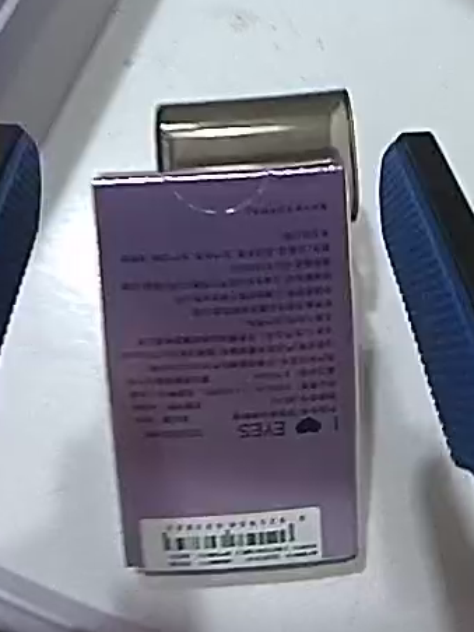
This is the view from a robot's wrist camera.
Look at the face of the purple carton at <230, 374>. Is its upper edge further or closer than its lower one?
closer
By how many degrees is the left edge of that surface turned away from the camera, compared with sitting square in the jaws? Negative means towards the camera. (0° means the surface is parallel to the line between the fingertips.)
2
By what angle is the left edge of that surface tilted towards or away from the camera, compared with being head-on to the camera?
1° towards
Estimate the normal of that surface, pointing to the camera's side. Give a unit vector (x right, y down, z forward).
[0.02, 0.25, -0.97]
